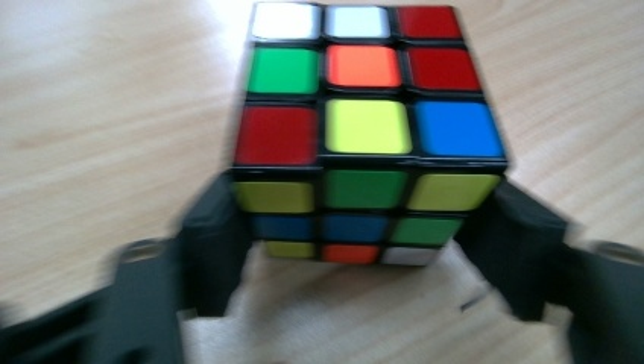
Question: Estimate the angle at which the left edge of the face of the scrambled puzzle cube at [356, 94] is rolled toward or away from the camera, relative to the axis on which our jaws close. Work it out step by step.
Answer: Normal (right, down, forward): [-0.02, -0.49, -0.87]
Line between the fingertips: [1.00, 0.00, 0.00]
Result: 2° away.

